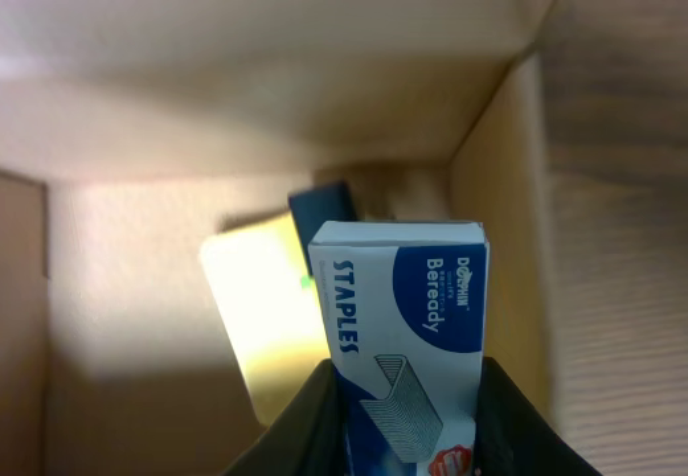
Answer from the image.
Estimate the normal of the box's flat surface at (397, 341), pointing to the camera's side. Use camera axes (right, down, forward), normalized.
[-0.16, 0.30, -0.94]

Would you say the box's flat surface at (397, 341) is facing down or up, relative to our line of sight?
down

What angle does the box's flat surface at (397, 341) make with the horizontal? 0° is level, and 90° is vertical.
22°

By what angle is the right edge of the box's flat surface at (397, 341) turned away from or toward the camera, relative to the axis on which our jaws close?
2° toward

